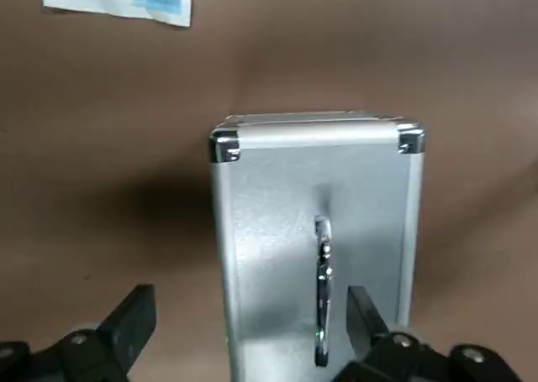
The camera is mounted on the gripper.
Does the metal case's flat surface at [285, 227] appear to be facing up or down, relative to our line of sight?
Down.
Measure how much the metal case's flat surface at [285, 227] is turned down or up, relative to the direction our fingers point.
Down by 9°.
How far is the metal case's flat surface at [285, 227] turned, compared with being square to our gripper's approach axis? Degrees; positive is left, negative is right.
-4
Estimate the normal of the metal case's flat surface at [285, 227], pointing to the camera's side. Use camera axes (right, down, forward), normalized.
(0.05, 0.30, -0.95)
